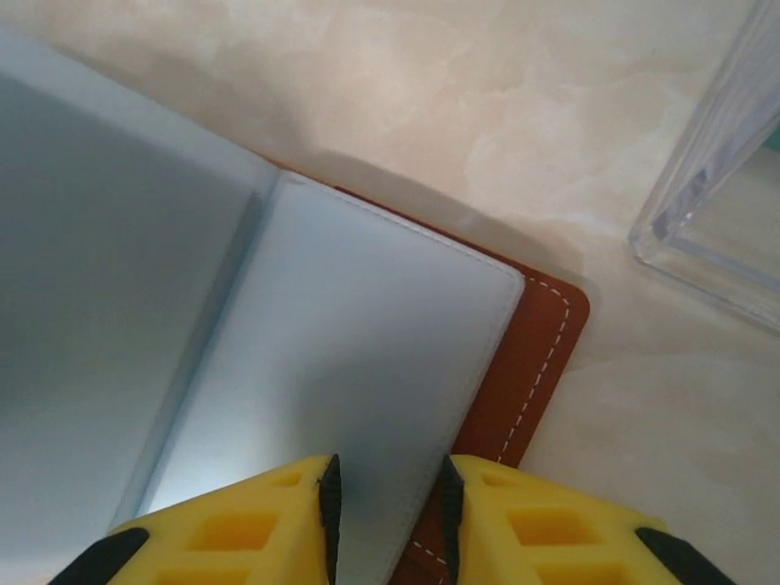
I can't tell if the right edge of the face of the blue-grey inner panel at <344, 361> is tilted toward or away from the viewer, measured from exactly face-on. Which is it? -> toward
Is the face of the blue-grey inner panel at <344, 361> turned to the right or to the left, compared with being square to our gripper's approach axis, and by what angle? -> 12° left
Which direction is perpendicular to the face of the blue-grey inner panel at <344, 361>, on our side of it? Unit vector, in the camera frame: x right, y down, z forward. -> [-0.18, -0.02, -0.98]
